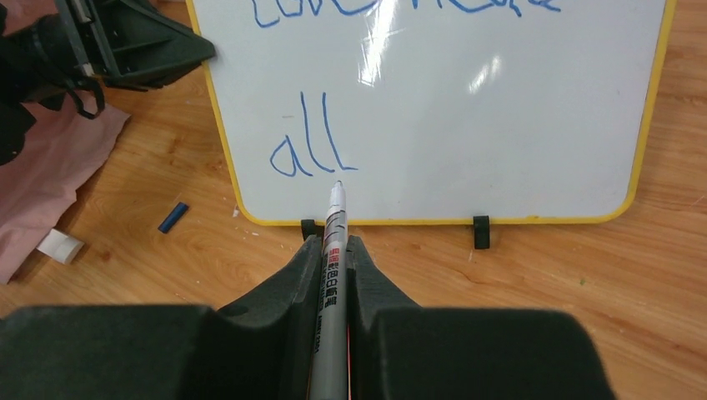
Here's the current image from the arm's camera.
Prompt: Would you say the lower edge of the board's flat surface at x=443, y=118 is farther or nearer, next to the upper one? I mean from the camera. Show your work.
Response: Normal (right, down, forward): x=-0.21, y=0.41, z=-0.89
Result: Farther

